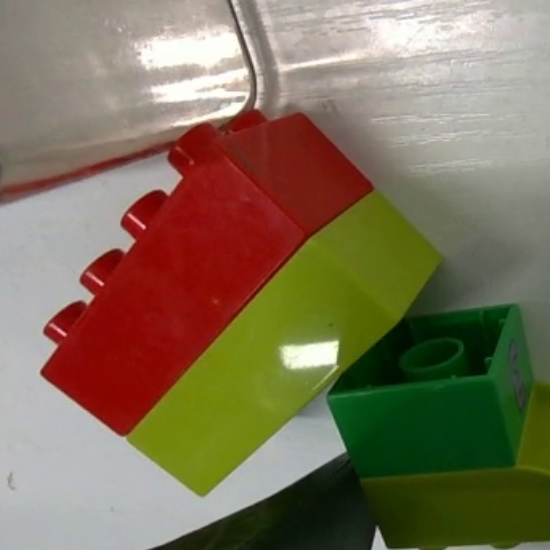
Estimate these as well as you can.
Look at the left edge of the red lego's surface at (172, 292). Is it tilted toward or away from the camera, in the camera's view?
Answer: away
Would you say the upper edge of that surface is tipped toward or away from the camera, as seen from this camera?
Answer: toward
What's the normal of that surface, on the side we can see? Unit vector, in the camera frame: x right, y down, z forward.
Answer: x=-0.47, y=0.33, z=-0.82
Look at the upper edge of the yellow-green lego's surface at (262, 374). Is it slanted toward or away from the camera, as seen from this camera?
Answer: toward
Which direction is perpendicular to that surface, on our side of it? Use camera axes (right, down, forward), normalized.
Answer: x=-0.44, y=0.37, z=-0.82
